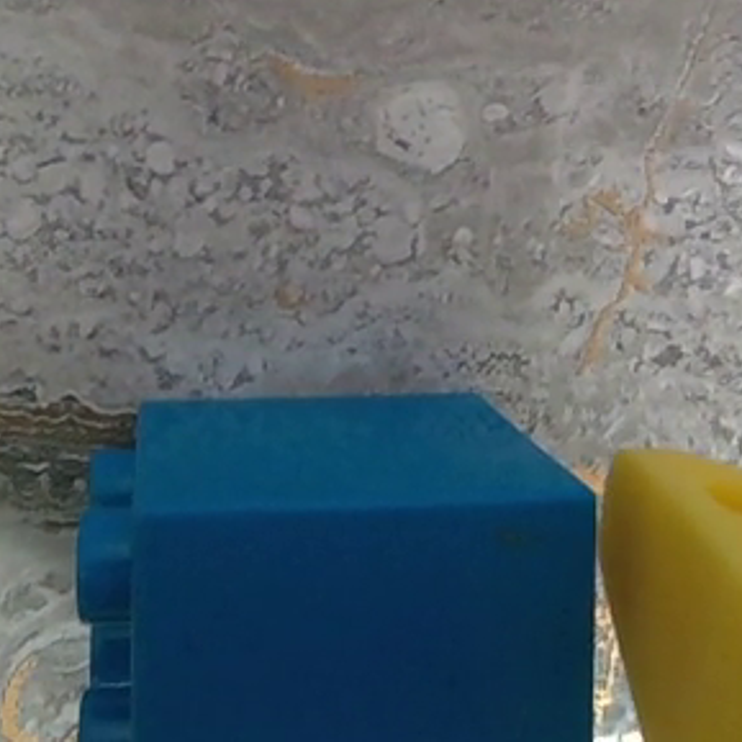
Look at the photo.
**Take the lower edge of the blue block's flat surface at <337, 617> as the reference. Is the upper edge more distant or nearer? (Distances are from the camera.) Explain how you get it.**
Normal (right, down, forward): [0.21, 0.22, -0.95]
Result: nearer

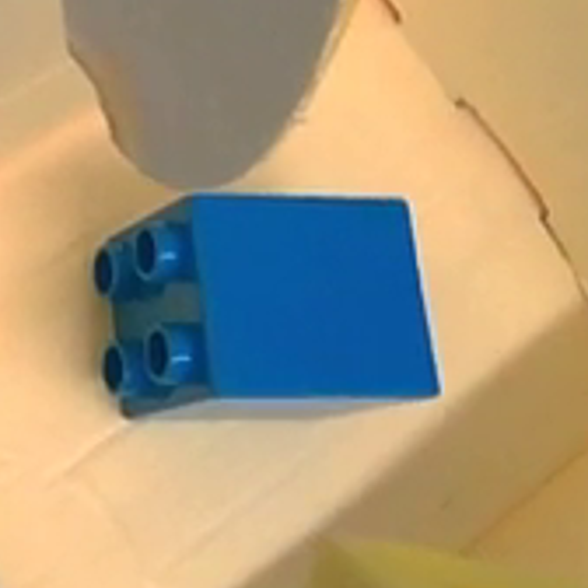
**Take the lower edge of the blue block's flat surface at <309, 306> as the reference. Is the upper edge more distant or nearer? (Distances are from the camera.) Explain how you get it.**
Normal (right, down, forward): [0.51, -0.19, -0.84]
Result: more distant

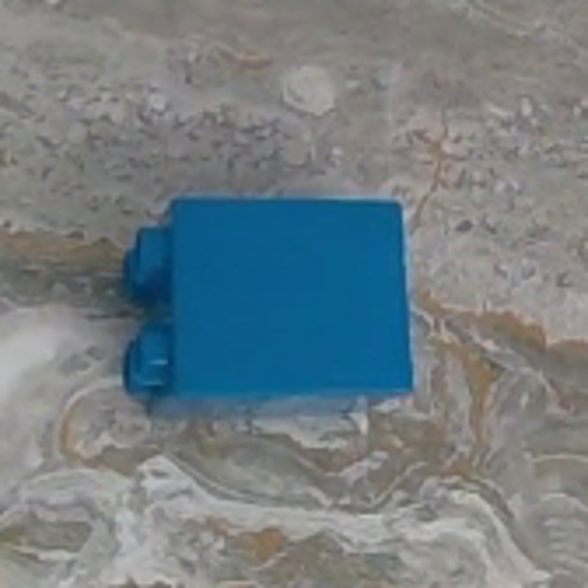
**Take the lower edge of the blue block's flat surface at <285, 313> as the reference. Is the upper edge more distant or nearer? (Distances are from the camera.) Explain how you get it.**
Normal (right, down, forward): [0.23, -0.18, -0.96]
Result: more distant

